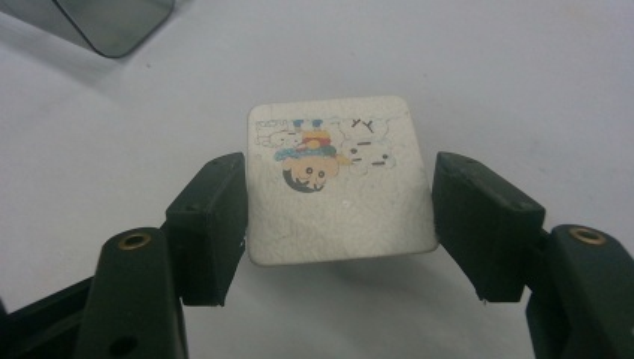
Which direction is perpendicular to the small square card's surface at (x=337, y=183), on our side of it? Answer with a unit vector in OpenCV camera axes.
(-0.04, -0.29, -0.96)

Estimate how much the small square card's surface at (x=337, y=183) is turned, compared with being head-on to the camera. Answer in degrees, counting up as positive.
16

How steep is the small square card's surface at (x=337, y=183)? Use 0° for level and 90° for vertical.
10 degrees

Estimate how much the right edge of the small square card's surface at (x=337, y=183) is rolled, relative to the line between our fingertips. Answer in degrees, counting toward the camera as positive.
3

